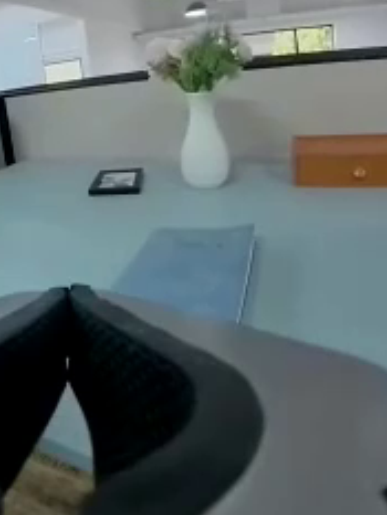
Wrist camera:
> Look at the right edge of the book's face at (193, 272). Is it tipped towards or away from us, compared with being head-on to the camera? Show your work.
Normal (right, down, forward): x=-0.10, y=-0.84, z=-0.53
Result: Towards us.
